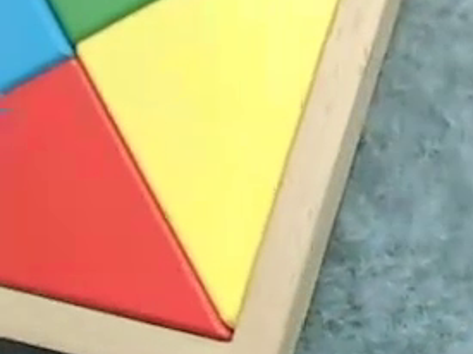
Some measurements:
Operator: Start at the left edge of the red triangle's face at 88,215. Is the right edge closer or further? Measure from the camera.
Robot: closer
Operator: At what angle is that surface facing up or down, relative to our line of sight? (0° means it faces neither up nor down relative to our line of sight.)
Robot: up by 15 degrees
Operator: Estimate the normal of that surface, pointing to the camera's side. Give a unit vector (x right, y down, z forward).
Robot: [-0.41, -0.27, -0.87]
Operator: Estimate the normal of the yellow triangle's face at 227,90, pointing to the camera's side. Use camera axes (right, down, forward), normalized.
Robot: [-0.37, -0.28, -0.88]
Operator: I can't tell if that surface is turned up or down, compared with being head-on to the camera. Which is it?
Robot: up
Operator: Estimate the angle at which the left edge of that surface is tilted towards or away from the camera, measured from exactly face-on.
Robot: away from the camera by 24 degrees
